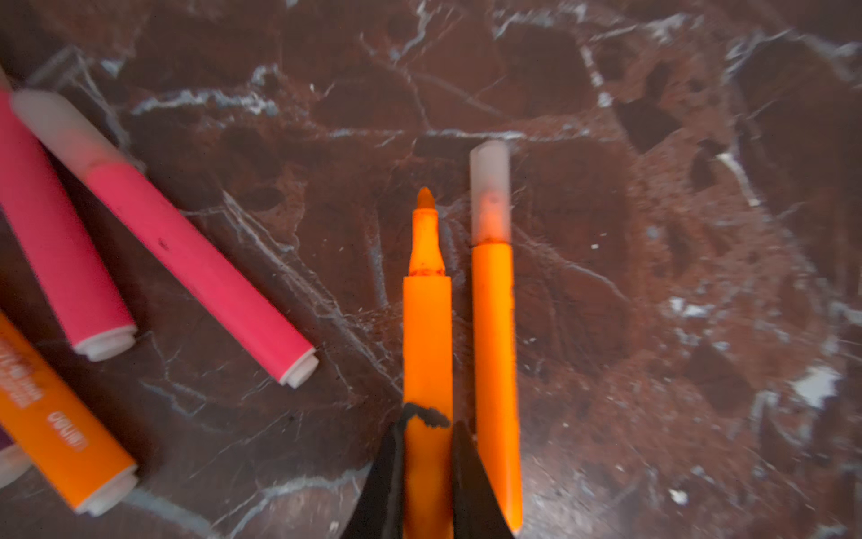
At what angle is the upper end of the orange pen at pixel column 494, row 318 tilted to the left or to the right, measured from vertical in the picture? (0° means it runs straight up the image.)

2 deg left.

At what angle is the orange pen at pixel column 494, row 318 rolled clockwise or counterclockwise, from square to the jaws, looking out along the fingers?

1 deg CCW.

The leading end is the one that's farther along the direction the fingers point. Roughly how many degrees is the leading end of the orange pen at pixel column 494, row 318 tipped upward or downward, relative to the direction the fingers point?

57 deg up.

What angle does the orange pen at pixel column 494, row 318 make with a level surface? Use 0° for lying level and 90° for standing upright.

1 deg.

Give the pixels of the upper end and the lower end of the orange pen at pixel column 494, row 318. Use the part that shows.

column 486, row 141 and column 502, row 530

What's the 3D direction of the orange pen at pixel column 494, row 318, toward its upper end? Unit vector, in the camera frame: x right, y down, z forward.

x=-0.02, y=-0.99, z=0.10

